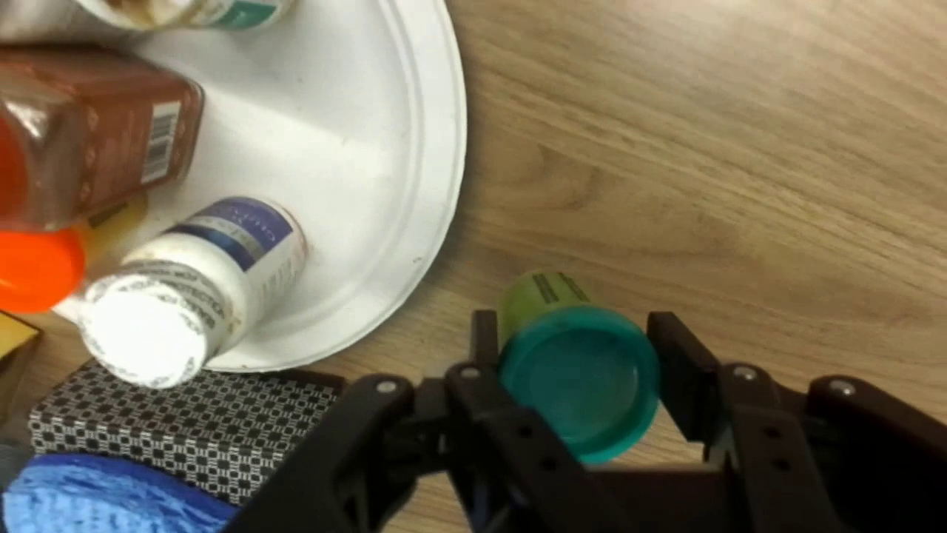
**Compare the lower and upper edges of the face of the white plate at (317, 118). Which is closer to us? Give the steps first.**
Normal (right, down, forward): x=-0.06, y=0.38, z=-0.92
Result: the upper edge

